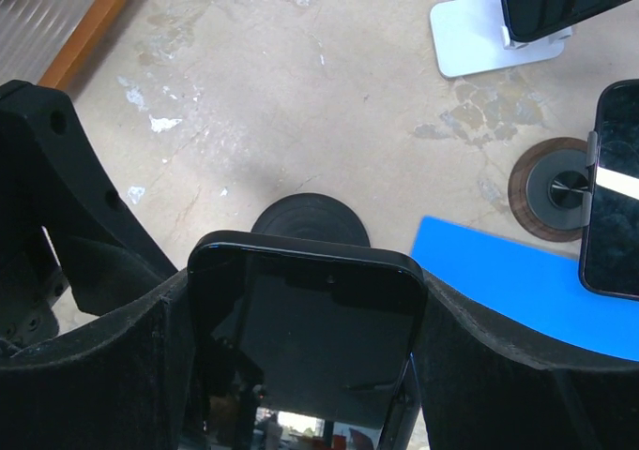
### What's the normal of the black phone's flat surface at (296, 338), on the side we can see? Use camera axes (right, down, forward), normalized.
x=-0.10, y=0.36, z=-0.93

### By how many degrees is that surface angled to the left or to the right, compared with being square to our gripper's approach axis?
8 degrees left

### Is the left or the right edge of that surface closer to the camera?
right

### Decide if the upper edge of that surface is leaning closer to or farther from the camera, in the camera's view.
closer

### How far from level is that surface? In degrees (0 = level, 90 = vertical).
20 degrees

